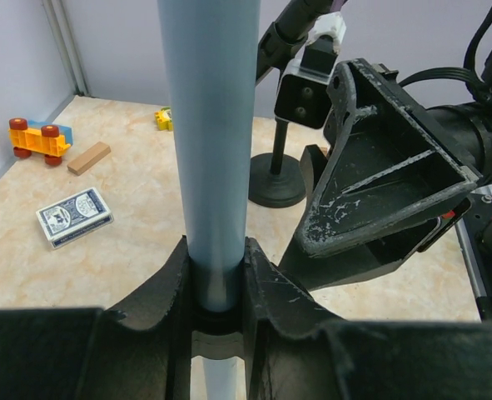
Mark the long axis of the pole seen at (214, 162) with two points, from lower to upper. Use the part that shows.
(215, 312) and (214, 0)

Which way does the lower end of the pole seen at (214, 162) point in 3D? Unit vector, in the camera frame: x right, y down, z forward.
[-0.06, 0.73, 0.68]

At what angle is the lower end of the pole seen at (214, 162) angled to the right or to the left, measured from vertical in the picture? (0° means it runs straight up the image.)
0 degrees

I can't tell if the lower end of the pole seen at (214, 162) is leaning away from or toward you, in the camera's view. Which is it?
away

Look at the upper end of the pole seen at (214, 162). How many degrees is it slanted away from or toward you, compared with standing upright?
4 degrees away

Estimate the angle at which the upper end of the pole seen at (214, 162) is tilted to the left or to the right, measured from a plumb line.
1 degree right

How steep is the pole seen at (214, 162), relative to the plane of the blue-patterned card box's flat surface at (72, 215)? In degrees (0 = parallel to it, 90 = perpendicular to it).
86 degrees

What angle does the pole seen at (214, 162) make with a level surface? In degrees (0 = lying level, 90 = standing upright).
86 degrees

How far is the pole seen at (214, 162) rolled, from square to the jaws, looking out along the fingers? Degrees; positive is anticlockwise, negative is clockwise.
0

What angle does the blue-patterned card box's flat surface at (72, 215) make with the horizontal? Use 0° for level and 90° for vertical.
1 degree

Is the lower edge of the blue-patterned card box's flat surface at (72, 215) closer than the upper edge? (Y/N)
Y

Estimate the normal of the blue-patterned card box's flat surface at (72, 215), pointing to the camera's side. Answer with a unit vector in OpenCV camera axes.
[0.06, -0.67, -0.74]

